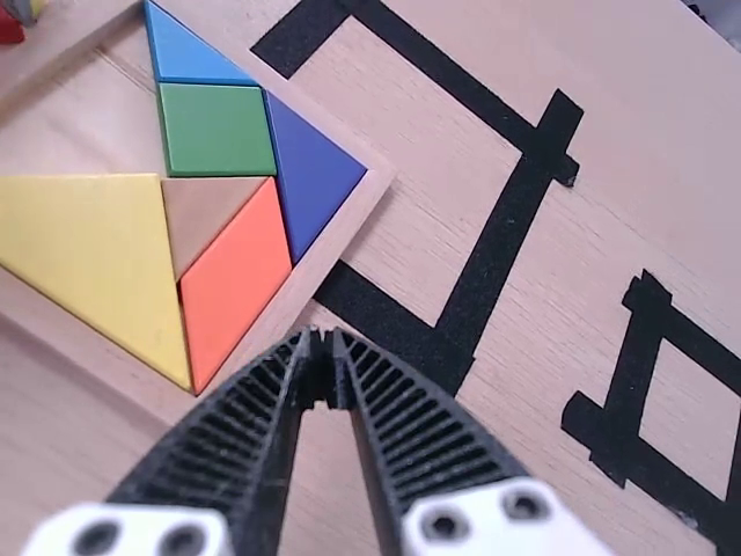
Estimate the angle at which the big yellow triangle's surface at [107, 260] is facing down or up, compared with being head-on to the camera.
up by 21°
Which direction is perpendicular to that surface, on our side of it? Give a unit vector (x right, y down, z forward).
[0.37, -0.32, -0.87]
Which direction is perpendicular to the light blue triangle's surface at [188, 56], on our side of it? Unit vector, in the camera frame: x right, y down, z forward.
[0.33, -0.36, -0.87]
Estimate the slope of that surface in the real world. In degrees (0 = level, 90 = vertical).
4°
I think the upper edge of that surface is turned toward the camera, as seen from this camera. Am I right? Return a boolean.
false
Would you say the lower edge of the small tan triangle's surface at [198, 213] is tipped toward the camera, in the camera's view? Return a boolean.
true
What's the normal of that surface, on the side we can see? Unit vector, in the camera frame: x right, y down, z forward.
[0.37, -0.33, -0.87]
